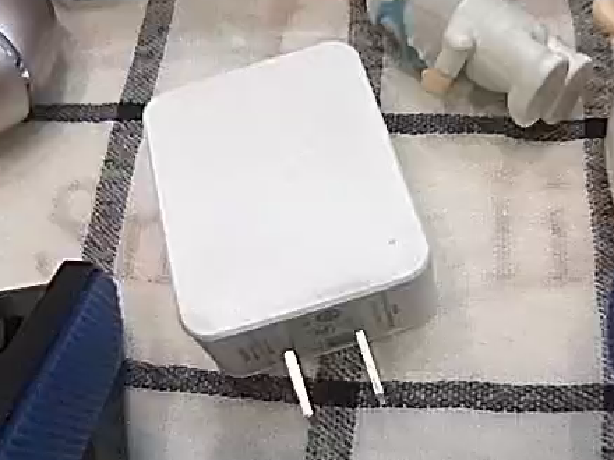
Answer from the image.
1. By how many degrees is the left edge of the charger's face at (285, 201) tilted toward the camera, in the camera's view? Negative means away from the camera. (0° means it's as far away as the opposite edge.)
-13
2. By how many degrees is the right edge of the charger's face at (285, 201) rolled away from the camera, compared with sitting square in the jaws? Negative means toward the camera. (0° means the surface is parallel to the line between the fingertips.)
-7
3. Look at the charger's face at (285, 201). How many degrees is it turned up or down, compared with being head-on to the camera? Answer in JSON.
{"direction": "up", "degrees": 29}
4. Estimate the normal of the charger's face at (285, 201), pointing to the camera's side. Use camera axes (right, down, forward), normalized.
(-0.17, -0.45, -0.88)
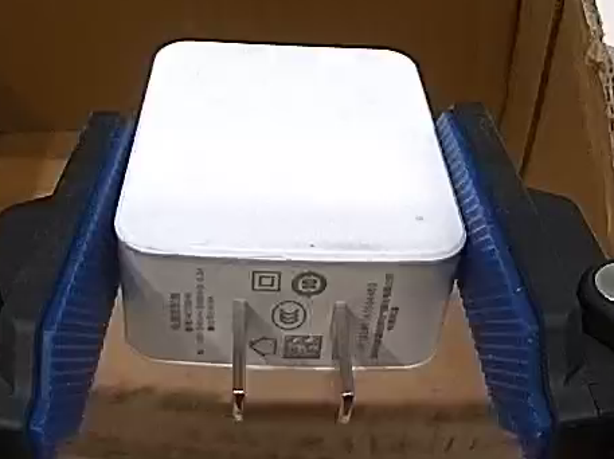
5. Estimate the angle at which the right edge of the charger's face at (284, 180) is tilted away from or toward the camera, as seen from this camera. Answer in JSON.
{"direction": "away", "degrees": 3}
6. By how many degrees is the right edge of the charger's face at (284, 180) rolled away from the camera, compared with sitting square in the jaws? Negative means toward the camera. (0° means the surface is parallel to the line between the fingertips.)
2
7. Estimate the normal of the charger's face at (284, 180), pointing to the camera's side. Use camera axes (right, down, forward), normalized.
(0.06, -0.64, -0.76)
